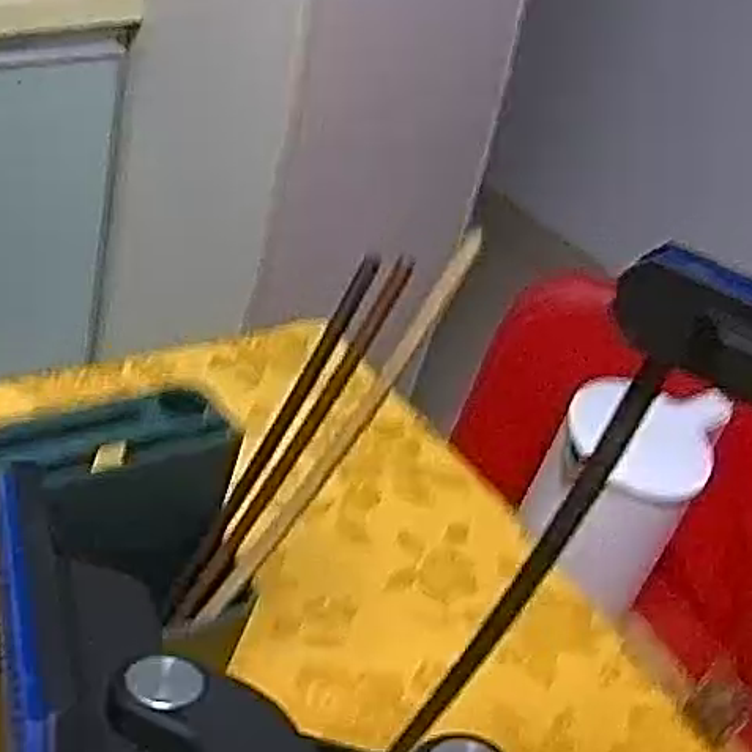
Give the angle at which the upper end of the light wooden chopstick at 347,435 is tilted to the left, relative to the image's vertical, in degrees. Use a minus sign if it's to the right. -36
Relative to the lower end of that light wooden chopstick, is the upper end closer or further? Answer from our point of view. closer
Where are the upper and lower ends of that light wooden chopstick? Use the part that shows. 481,233 and 199,626
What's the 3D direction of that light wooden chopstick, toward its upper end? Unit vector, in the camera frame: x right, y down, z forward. [0.57, -0.81, -0.14]
